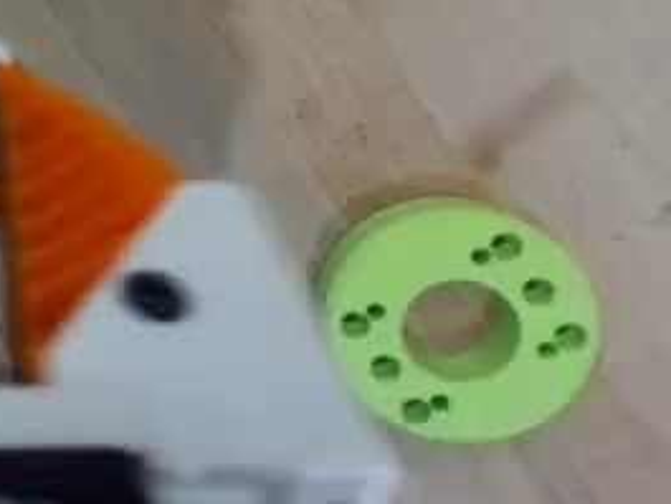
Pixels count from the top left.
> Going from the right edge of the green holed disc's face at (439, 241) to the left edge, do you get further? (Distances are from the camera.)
No
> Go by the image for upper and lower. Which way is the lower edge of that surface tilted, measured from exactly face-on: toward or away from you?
Away
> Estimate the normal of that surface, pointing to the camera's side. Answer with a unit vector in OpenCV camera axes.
[0.22, 0.38, -0.90]
